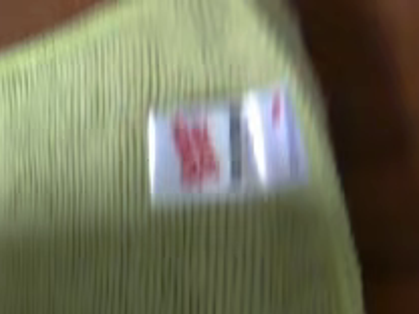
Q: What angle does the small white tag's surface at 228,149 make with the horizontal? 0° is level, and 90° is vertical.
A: 3 degrees.
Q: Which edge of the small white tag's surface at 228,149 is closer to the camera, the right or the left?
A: Right.
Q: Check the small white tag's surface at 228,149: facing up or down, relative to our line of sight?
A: Up.
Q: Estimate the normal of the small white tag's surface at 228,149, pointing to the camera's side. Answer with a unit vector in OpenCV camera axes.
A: x=-0.44, y=-0.23, z=-0.87
